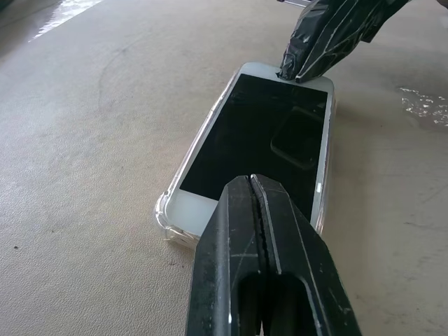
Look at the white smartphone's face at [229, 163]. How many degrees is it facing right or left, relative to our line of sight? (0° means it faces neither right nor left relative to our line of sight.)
6 deg right
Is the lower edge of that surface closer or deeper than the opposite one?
closer
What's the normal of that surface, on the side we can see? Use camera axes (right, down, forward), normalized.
x=0.07, y=-0.63, z=-0.77
